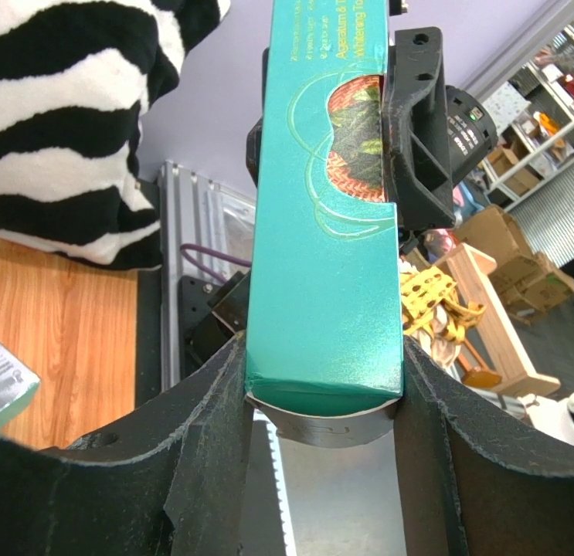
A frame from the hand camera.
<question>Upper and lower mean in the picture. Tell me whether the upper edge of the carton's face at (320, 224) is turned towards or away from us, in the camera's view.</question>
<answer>away</answer>
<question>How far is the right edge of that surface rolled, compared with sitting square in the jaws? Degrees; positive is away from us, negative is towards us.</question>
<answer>-4</answer>
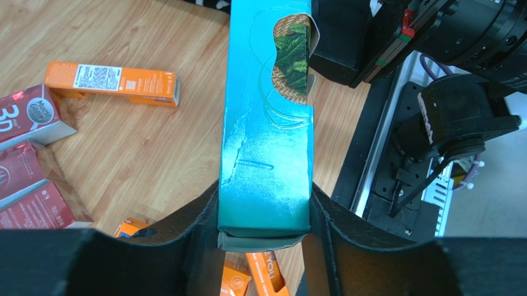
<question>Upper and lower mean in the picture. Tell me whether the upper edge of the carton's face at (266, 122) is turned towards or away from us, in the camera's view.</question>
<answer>away</answer>
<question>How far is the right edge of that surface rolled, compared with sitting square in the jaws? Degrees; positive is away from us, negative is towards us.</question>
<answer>2</answer>
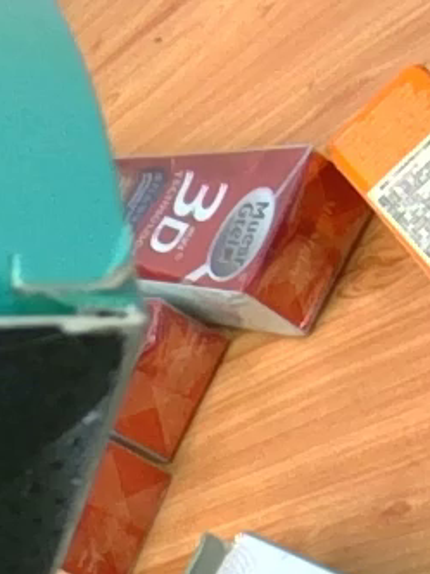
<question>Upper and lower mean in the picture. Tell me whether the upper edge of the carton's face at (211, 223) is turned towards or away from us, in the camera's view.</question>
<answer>away</answer>
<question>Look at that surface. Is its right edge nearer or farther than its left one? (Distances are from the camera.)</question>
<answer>nearer</answer>
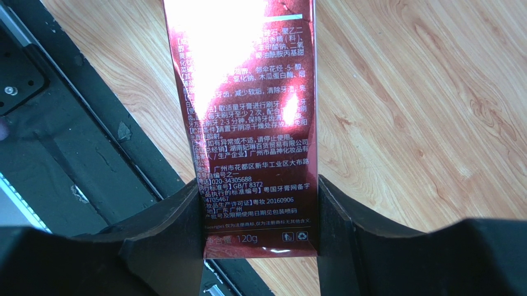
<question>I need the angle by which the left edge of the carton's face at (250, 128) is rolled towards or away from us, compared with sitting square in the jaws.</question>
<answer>1° towards</answer>
